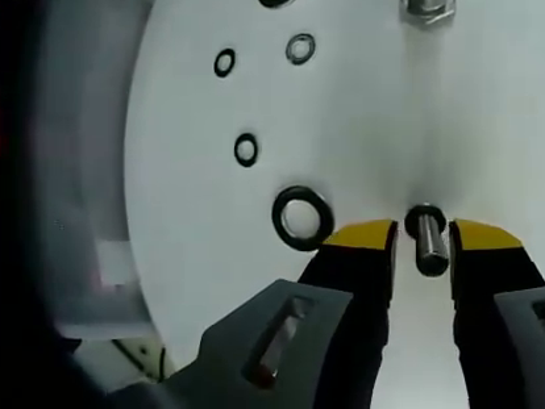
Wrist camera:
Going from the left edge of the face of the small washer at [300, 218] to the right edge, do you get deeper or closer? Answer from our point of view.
Closer.
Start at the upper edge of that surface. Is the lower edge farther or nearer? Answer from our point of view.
Farther.
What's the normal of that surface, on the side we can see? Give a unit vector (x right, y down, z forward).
[-0.49, 0.14, -0.86]
